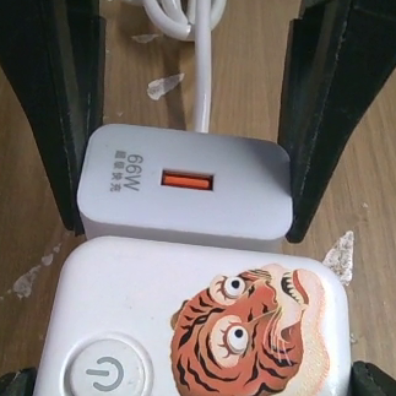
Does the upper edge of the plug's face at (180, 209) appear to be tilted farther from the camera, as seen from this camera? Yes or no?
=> Yes
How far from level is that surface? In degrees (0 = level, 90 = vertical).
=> 2 degrees
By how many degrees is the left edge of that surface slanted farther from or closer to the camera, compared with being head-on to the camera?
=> Closer to the camera by 3 degrees
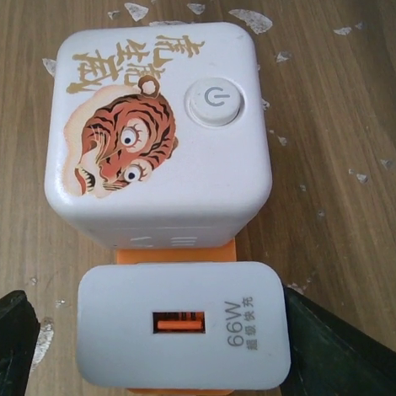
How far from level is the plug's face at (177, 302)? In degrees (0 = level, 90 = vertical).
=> 3 degrees
